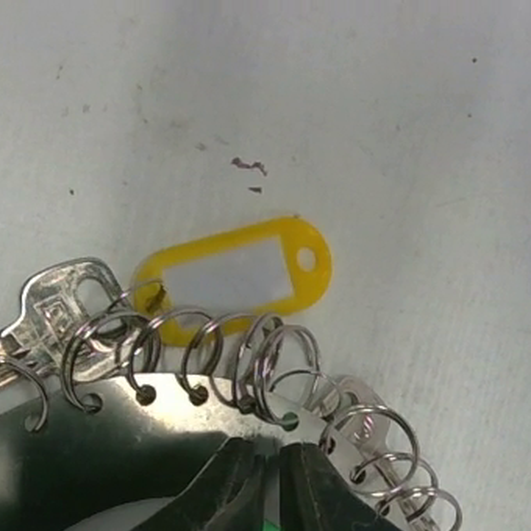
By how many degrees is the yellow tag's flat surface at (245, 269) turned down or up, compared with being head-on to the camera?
7 deg up
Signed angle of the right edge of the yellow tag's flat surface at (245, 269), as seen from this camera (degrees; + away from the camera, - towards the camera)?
22
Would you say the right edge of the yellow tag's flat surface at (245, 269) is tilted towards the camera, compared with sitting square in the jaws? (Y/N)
N
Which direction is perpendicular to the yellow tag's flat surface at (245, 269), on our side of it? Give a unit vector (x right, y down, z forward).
(0.40, -0.11, -0.91)
